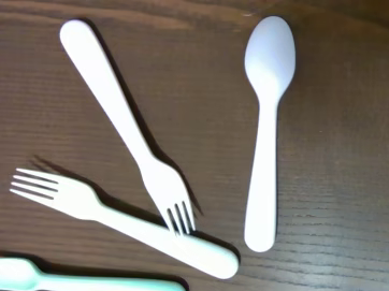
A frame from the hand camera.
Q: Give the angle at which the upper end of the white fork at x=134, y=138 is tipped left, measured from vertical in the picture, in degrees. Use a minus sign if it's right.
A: 31
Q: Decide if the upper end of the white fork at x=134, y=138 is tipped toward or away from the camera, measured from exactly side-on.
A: Away from the camera
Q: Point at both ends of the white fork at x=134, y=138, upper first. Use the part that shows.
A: x=64, y=22 and x=190, y=231
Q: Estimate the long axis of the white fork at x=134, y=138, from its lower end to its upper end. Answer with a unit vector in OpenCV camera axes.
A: [-0.46, -0.87, 0.18]
